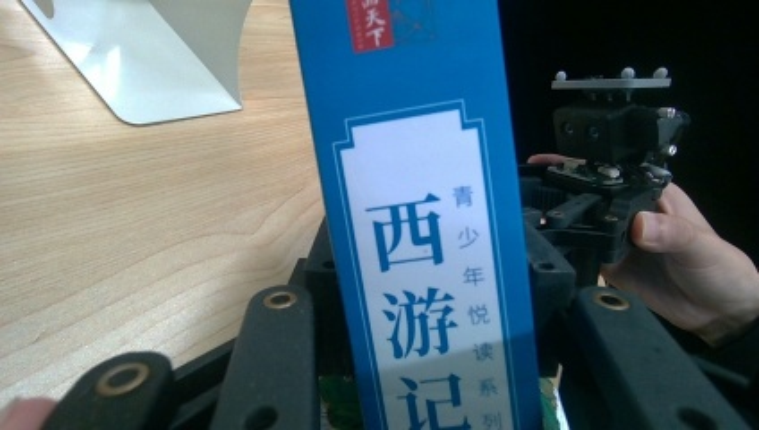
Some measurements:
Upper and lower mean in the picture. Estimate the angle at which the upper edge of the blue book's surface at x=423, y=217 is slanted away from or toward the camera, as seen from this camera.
13° toward
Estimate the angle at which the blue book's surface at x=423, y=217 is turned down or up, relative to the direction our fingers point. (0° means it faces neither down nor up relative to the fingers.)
5° up
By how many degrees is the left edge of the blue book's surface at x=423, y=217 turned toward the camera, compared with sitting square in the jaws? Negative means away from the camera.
-3
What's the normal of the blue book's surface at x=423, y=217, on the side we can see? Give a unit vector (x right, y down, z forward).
[-0.06, 0.22, -0.97]
